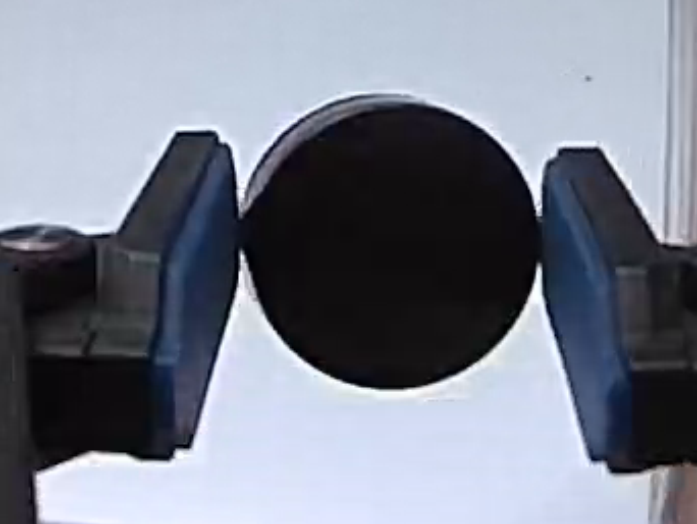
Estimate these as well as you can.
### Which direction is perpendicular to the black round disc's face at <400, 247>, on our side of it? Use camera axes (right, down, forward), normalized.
(-0.06, 0.28, -0.96)

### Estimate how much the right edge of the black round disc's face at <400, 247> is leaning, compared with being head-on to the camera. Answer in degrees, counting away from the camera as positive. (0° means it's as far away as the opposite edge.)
-2

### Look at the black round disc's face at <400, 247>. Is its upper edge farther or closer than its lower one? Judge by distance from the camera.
closer

